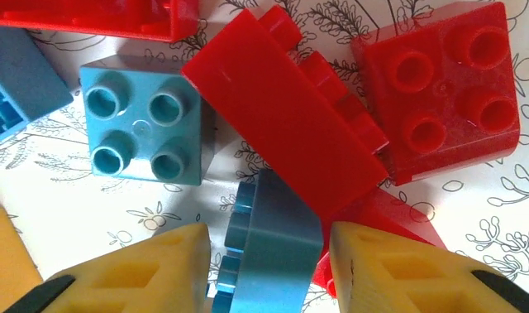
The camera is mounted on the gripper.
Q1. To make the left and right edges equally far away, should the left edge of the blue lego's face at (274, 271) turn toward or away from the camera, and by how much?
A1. turn it toward the camera by 4 degrees

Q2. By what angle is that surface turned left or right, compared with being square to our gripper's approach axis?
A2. left by 4 degrees

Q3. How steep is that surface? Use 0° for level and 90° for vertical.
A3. 1 degree

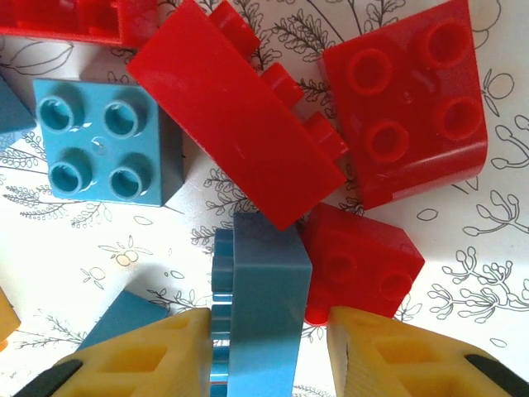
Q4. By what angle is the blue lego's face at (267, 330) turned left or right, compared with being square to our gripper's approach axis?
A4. right by 6 degrees

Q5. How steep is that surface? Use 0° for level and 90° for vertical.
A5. 10 degrees

